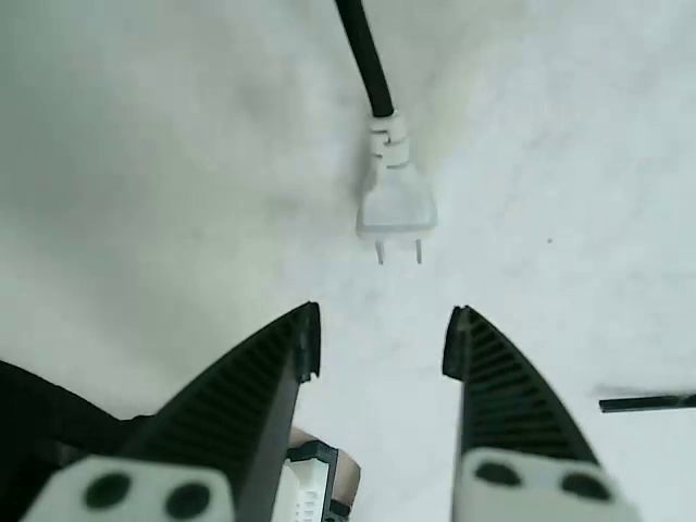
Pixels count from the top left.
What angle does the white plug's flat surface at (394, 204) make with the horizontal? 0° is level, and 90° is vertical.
4 degrees.
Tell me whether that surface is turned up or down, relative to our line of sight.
Down.
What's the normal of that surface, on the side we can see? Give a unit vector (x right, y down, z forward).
x=-0.13, y=0.60, z=-0.79
